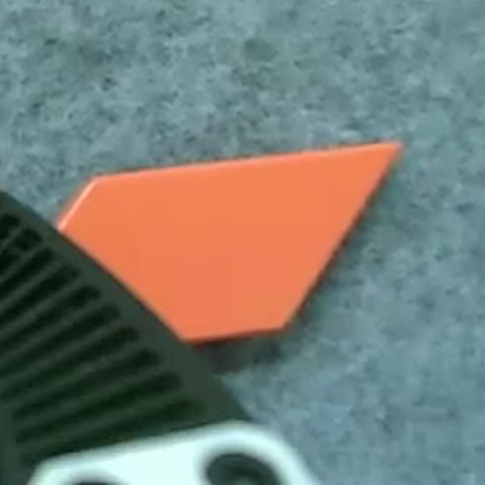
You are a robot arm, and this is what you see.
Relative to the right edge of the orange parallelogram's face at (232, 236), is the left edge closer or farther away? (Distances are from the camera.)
closer
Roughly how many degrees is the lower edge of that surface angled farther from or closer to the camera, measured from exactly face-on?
1 deg farther
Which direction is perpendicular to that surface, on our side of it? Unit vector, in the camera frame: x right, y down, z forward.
x=0.32, y=0.03, z=-0.95
